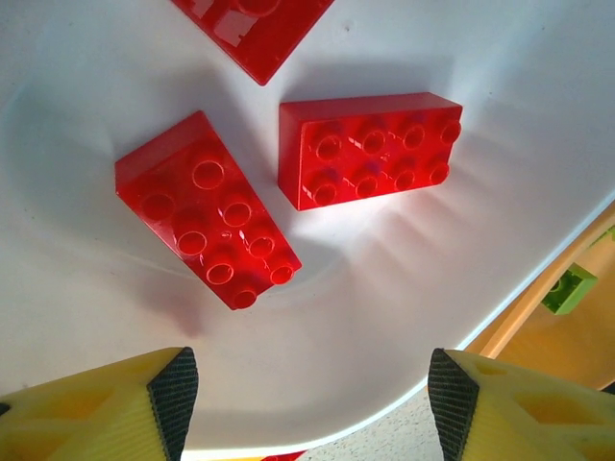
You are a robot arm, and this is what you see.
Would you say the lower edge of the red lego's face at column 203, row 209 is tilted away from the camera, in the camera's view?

yes

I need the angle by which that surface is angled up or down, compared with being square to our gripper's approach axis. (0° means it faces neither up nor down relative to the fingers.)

down by 8°

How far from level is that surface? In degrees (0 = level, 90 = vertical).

2°

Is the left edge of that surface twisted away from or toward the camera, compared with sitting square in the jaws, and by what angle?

toward by 26°

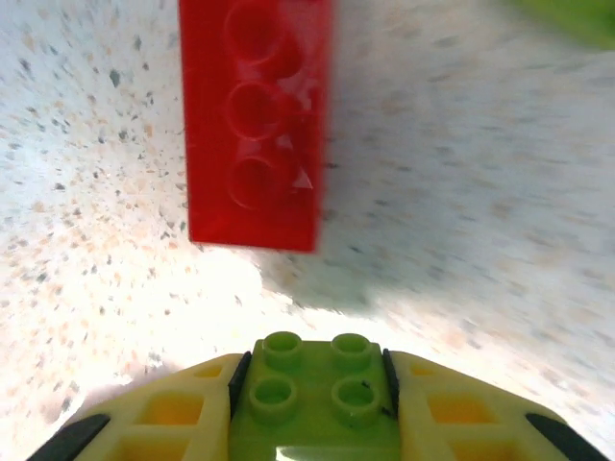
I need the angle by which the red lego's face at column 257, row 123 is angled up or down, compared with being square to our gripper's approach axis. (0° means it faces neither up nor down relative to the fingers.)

up by 9°

